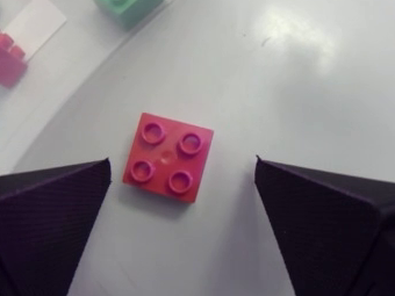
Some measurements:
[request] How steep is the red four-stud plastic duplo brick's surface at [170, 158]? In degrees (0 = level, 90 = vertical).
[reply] 1 degree
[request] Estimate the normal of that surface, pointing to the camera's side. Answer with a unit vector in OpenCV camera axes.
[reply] (-0.01, -0.05, -1.00)
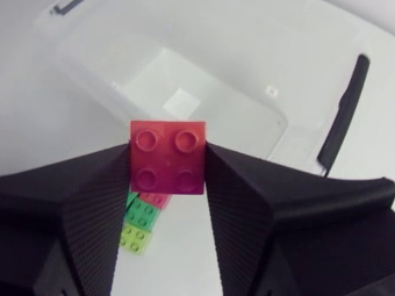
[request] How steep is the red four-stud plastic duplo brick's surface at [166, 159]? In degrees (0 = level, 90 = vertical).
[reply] 26 degrees
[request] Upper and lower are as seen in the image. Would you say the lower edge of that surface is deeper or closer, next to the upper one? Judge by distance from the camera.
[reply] deeper
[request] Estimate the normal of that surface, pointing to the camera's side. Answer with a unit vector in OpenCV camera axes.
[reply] (0.06, 0.12, -0.99)
